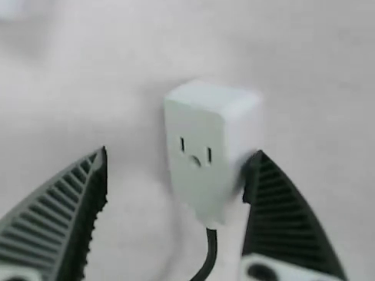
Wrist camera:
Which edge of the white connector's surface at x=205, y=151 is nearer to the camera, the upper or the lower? the upper edge
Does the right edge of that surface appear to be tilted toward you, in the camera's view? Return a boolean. true
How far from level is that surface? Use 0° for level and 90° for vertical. 43°
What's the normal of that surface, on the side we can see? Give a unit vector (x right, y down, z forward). [-0.53, 0.49, -0.70]
